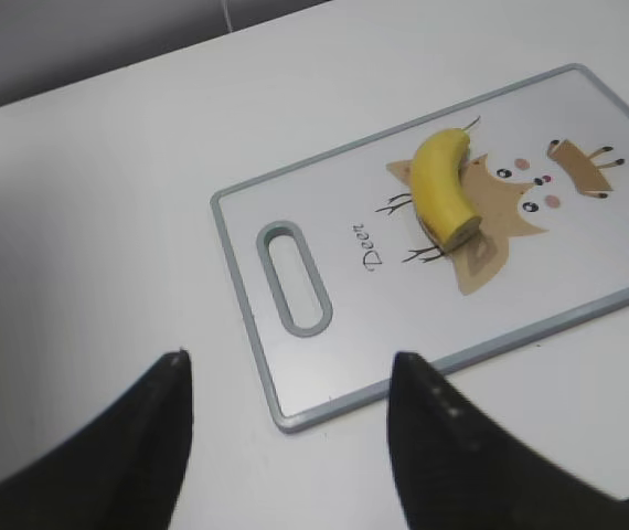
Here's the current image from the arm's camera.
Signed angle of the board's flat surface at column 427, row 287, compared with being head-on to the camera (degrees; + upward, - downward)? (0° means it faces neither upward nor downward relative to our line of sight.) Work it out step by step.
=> Normal (right, down, forward): (-0.12, -0.53, -0.84)
Result: 30
